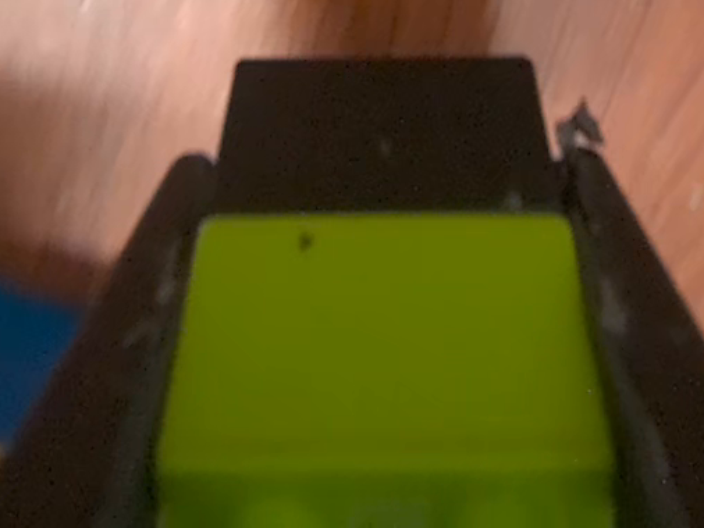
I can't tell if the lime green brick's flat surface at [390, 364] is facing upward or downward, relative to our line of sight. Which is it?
up
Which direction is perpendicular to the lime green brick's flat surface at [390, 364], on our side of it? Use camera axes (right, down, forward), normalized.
[-0.01, -0.55, -0.84]
